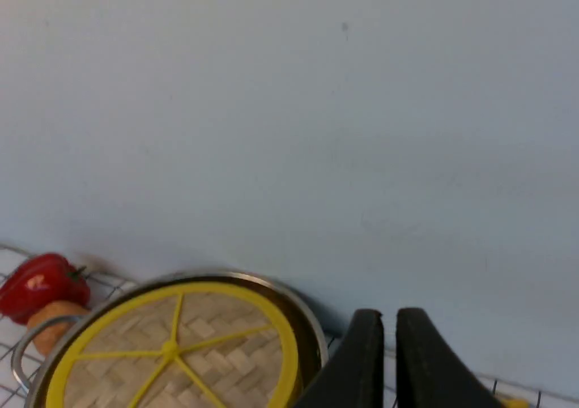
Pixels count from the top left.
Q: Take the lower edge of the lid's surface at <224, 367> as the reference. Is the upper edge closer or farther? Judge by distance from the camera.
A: farther
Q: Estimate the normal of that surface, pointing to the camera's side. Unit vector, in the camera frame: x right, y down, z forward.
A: [-0.04, -0.78, -0.62]
